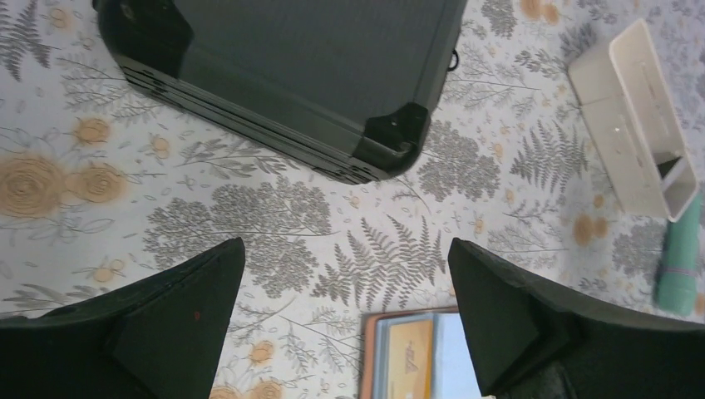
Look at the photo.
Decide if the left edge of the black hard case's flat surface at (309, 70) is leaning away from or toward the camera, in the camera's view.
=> Toward.
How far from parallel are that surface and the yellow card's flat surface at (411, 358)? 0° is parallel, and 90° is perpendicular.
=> 7 degrees.
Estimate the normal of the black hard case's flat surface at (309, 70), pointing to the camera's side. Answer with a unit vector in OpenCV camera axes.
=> (0.35, -0.04, -0.93)
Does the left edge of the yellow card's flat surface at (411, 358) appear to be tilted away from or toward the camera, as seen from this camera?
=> Toward.
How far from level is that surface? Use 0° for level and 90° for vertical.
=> 2 degrees.
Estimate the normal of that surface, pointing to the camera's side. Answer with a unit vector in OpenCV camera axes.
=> (0.45, -0.01, -0.89)
